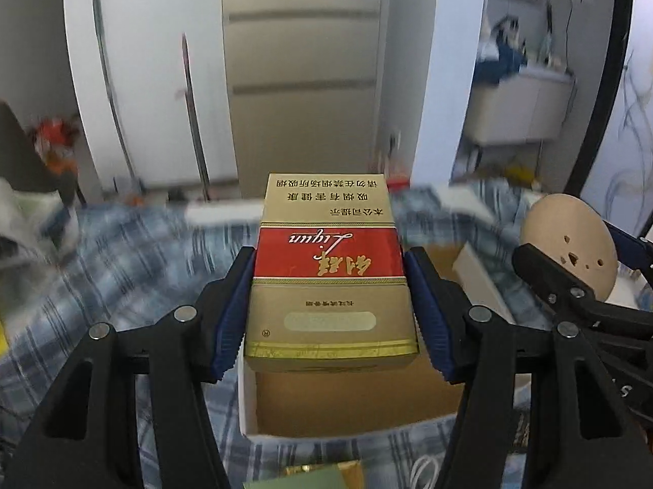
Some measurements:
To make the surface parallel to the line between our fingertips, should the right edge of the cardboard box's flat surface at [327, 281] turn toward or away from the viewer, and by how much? Turn it 1 degree toward the viewer
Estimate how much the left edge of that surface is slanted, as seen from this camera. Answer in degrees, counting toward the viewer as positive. 1
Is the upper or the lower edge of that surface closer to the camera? The lower edge
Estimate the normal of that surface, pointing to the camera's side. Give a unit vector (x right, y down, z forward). x=0.02, y=-0.57, z=-0.82
